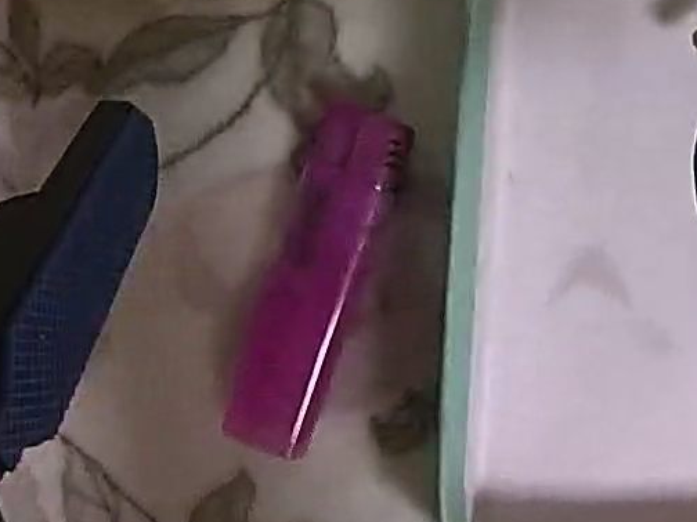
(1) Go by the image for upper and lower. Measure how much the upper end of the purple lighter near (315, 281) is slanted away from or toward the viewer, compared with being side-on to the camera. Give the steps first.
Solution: Ends: upper (371, 109); lower (259, 450)
Axis, lower to upper (right, down, forward): [0.30, -0.94, -0.19]
Result: Toward by 13 degrees
